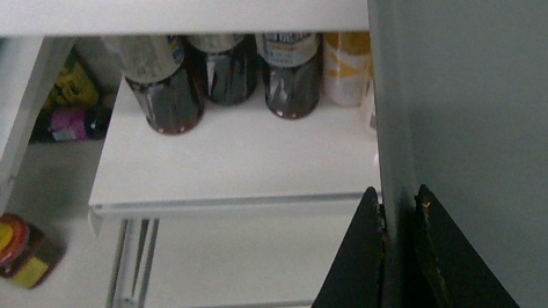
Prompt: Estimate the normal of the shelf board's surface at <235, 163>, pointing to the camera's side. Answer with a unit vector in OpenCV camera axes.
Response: [-0.09, -0.45, -0.89]

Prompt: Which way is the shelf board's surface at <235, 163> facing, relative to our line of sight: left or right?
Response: left

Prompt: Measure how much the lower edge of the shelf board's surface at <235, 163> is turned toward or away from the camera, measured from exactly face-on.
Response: toward by 26°

